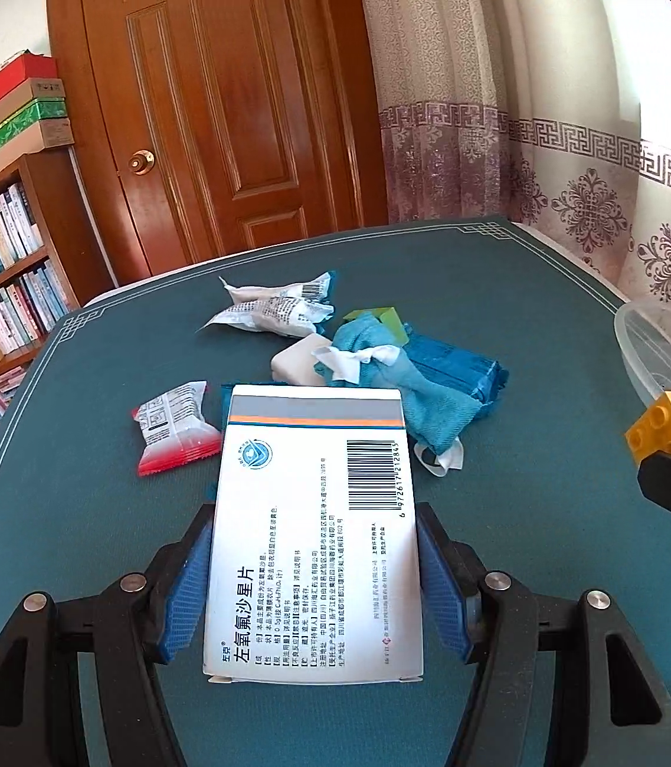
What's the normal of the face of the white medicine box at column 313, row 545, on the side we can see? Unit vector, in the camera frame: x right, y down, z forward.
x=0.08, y=-0.60, z=-0.79
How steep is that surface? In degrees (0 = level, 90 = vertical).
14°.
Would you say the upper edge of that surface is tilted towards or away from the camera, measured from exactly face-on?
Away from the camera.
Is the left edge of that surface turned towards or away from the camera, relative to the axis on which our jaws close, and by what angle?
2° towards the camera.
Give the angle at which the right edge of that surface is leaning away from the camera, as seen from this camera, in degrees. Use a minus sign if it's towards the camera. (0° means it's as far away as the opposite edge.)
2
